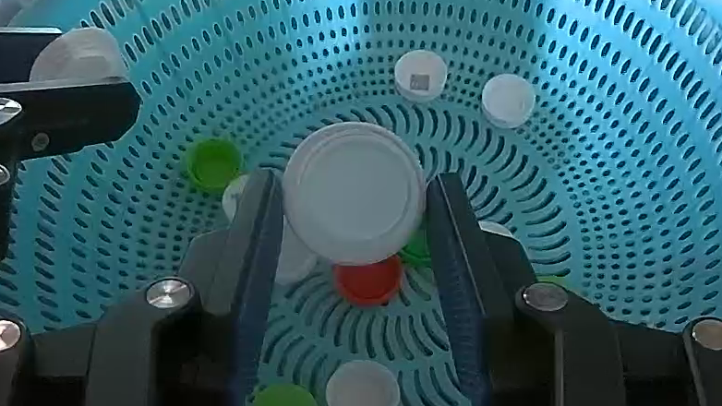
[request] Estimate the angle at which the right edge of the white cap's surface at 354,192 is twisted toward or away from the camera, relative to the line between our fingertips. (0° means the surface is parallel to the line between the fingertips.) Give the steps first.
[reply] Normal (right, down, forward): (-0.06, -0.07, -1.00)
Line between the fingertips: (1.00, 0.00, 0.03)
Result: toward by 5°
